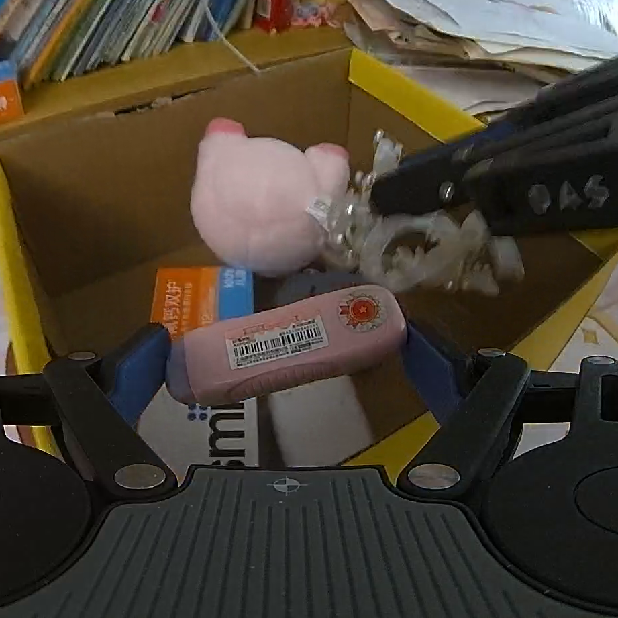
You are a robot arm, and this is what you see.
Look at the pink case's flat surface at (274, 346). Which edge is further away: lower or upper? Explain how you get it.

Normal (right, down, forward): [-0.07, -0.44, -0.90]
Result: upper

